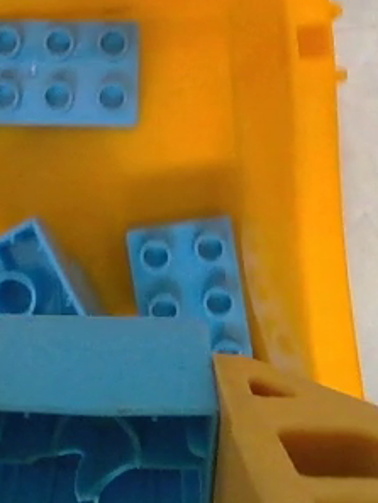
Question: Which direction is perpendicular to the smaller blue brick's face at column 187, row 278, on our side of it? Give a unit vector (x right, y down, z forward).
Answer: (0.03, 0.14, -0.99)

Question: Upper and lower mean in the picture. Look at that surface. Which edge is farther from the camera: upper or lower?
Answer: Lower

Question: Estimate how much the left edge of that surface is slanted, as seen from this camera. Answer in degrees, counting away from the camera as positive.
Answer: -2

